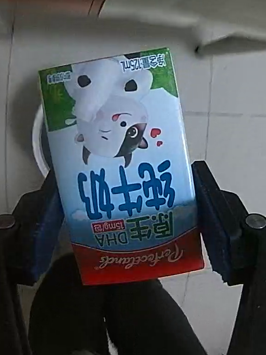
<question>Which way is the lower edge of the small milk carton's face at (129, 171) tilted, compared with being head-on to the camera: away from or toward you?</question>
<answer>away from me</answer>
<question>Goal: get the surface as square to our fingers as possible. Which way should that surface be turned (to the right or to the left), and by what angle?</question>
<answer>turn it to the right by 1°</answer>
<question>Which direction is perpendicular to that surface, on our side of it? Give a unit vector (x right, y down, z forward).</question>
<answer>x=0.02, y=0.22, z=-0.98</answer>
